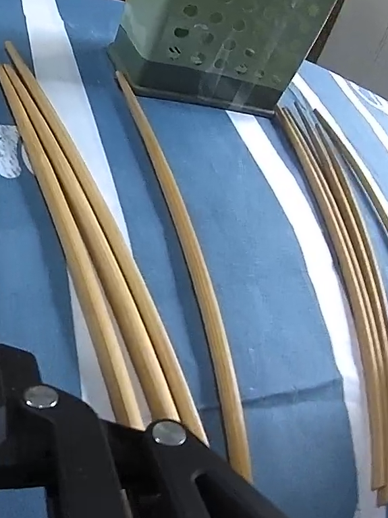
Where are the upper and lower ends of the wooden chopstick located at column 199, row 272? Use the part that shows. column 118, row 71 and column 242, row 482
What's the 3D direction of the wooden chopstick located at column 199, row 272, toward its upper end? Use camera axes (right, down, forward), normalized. [-0.30, -0.85, 0.44]
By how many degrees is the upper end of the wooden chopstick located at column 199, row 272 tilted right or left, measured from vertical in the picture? left by 17 degrees
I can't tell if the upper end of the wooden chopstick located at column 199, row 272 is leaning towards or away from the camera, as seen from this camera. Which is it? away
